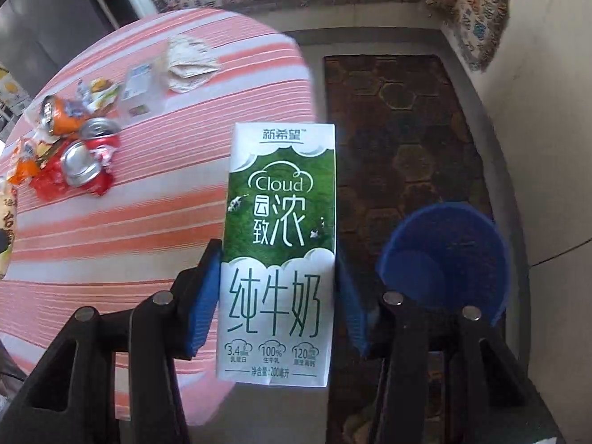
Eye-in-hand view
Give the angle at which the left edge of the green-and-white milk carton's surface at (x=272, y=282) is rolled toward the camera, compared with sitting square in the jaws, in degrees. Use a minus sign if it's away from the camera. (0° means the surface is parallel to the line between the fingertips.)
-3
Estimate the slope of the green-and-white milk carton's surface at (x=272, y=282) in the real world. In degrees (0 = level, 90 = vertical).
14 degrees
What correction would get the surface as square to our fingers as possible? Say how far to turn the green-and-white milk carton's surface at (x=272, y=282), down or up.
turn it 30 degrees down
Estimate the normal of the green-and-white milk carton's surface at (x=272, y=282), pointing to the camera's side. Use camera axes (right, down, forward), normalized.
x=0.02, y=-0.09, z=-1.00
